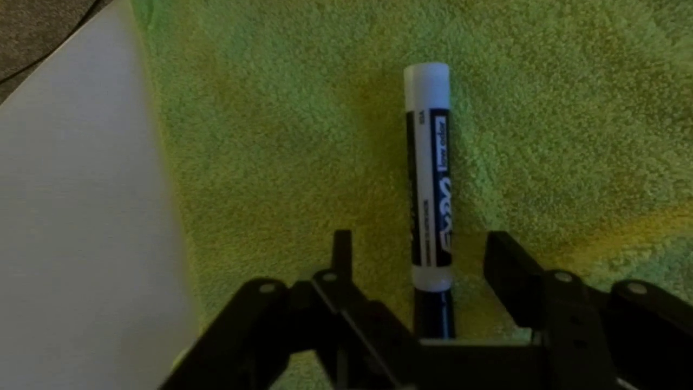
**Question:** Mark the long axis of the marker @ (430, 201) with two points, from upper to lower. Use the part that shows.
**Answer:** (424, 63) and (436, 341)

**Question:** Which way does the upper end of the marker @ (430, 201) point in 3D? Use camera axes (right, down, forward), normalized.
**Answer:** x=-0.05, y=-1.00, z=-0.05

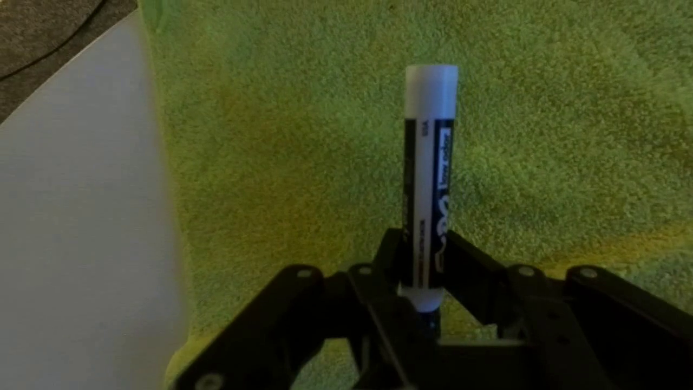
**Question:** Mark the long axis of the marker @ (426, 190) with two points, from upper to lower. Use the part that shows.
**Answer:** (430, 64) and (422, 315)

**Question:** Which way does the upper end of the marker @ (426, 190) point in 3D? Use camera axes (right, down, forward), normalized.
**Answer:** x=-0.02, y=-0.97, z=-0.24

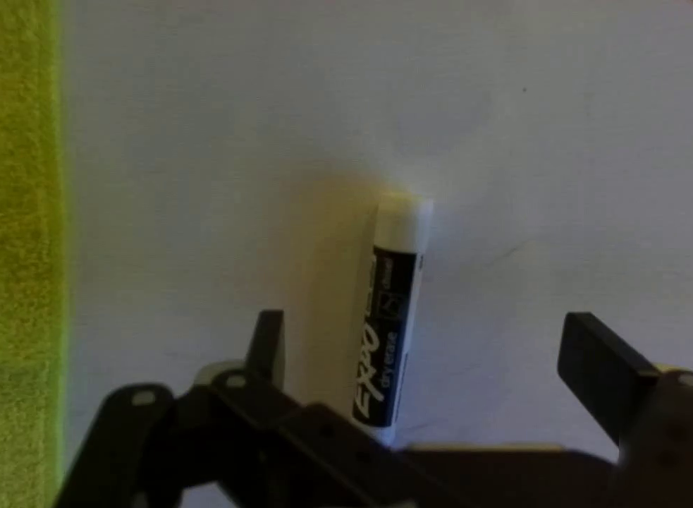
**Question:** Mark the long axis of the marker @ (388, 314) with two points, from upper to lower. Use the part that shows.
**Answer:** (408, 194) and (367, 440)

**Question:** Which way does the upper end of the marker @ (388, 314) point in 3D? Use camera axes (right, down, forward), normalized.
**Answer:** x=0.15, y=-0.98, z=-0.12

